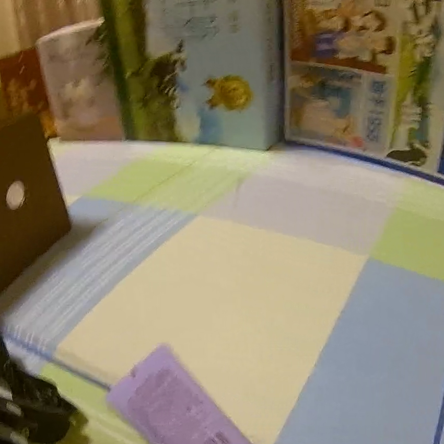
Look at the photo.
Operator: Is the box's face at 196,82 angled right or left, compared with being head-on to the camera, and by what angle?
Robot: left by 28°
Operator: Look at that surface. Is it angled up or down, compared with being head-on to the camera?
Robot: down
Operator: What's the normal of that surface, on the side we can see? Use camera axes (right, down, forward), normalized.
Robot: x=-0.42, y=0.50, z=-0.76
